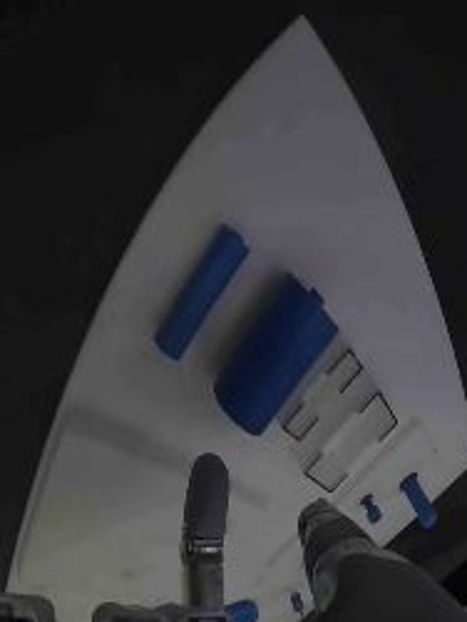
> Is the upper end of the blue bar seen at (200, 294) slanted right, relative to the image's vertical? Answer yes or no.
Yes
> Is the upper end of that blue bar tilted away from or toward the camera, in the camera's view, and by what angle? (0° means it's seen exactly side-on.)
Toward by 10 degrees
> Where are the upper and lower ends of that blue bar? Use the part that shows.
(237, 235) and (165, 354)
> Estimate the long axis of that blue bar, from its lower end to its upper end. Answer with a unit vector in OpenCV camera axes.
[0.62, -0.77, -0.14]
